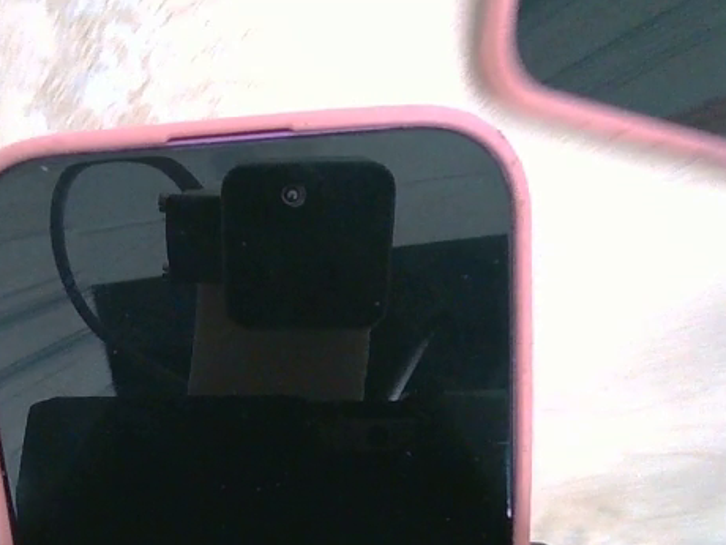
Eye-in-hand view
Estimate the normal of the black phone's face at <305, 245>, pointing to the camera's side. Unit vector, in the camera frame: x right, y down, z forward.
x=0.12, y=0.00, z=-0.99
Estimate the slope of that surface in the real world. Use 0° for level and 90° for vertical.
17 deg
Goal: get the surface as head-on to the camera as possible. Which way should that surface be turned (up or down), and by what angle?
turn it down by 3 deg
